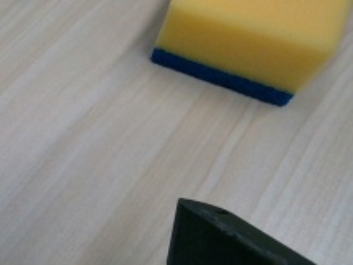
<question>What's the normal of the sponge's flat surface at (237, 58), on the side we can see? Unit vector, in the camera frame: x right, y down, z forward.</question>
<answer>x=-0.30, y=0.69, z=-0.66</answer>
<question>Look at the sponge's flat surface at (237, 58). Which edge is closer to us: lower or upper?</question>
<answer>upper</answer>
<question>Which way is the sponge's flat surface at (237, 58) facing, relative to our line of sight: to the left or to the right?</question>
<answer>left</answer>
